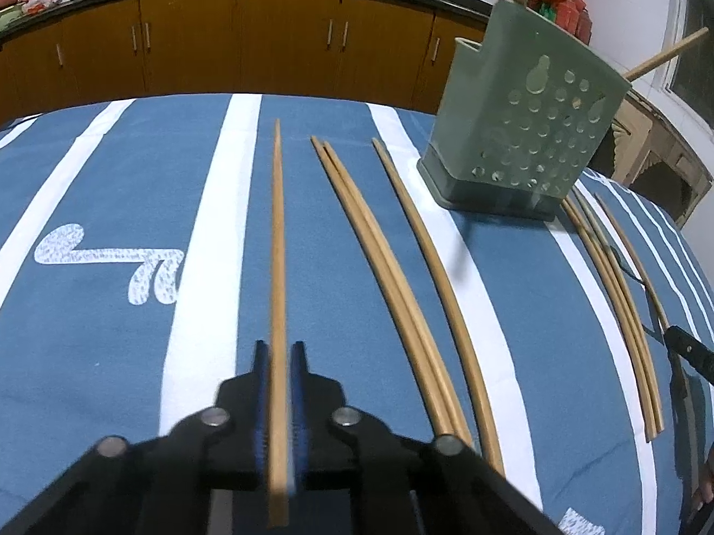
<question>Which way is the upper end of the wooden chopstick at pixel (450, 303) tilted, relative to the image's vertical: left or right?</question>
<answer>Left.</answer>
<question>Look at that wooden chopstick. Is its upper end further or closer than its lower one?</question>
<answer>Further.</answer>
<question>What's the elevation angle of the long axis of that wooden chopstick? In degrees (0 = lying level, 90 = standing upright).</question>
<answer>1 deg.</answer>
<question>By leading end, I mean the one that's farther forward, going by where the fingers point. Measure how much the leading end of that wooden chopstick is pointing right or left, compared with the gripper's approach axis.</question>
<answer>4 deg left.</answer>
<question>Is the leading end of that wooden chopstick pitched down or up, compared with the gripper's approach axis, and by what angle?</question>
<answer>37 deg up.</answer>
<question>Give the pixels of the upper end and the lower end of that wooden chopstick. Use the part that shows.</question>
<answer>(373, 138) and (496, 477)</answer>
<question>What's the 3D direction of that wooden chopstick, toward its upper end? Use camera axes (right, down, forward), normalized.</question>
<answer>(-0.20, -0.78, 0.60)</answer>
